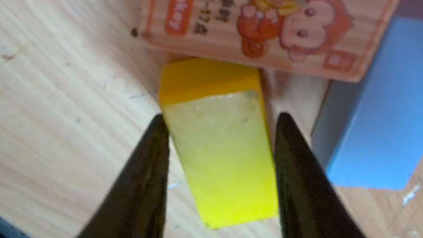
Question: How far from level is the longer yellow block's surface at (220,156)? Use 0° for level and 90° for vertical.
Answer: 3°

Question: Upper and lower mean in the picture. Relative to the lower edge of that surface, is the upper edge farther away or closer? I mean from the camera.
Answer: Closer

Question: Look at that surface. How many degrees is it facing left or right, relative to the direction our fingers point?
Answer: 1° right

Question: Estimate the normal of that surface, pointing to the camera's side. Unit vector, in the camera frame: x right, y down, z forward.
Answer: x=-0.01, y=0.73, z=-0.68

